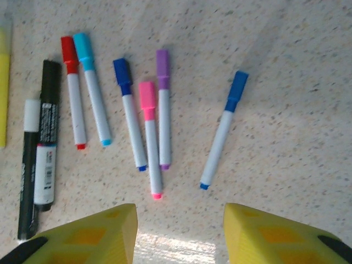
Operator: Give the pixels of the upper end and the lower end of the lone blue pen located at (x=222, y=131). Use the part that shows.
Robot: (x=242, y=71) and (x=203, y=189)
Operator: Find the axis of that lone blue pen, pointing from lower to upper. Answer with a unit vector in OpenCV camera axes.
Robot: [0.29, -0.95, -0.10]
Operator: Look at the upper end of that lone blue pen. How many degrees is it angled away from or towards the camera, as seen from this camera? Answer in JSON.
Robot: {"direction": "towards", "degrees": 2}
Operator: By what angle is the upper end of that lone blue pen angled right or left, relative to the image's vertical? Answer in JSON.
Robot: {"direction": "right", "degrees": 18}
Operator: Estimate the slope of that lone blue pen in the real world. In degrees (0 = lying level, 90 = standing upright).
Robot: 3°
